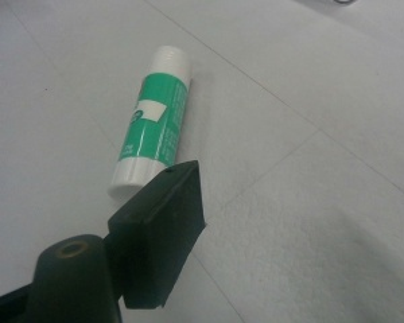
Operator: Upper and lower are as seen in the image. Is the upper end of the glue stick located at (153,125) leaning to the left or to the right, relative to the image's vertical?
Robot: Right.
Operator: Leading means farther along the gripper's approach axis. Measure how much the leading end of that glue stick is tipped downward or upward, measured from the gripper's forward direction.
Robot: 39 degrees up.
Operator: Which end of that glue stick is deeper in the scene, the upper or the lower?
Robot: Upper.
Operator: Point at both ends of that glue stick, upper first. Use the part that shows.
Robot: (177,48) and (129,202)
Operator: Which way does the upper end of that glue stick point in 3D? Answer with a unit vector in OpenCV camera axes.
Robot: [0.14, -0.84, 0.53]
